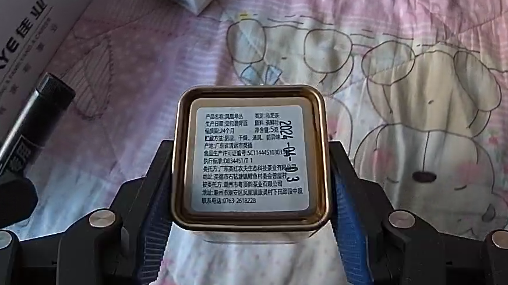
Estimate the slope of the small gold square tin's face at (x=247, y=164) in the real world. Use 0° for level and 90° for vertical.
7 deg.
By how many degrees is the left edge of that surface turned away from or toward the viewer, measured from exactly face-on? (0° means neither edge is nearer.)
3 deg away from the viewer.
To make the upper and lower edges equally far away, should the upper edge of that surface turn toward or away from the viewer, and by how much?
Turn it 16 deg toward the viewer.
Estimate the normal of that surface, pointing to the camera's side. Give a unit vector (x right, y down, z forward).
(-0.04, -0.33, -0.94)
